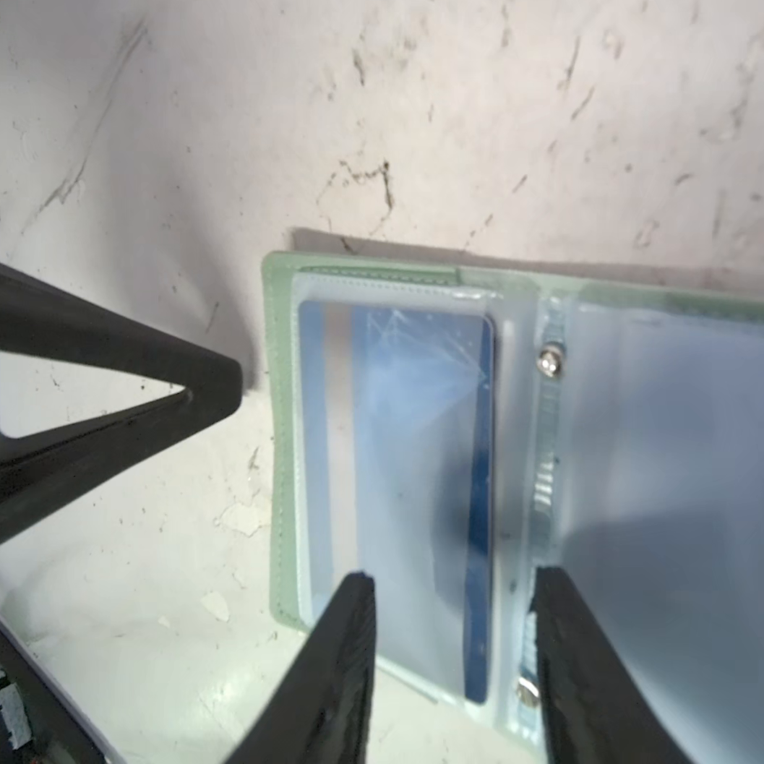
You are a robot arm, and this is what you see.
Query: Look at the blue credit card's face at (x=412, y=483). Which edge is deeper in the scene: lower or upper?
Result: The lower edge.
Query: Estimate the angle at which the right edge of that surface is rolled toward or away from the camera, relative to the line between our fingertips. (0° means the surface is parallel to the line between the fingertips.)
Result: Toward the camera by 32 deg.
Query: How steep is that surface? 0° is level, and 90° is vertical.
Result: 1 deg.
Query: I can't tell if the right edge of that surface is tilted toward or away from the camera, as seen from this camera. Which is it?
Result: Toward the camera.
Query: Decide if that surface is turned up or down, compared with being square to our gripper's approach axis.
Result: Up.
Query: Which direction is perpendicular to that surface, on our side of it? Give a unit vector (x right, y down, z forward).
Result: x=-0.64, y=0.22, z=-0.74
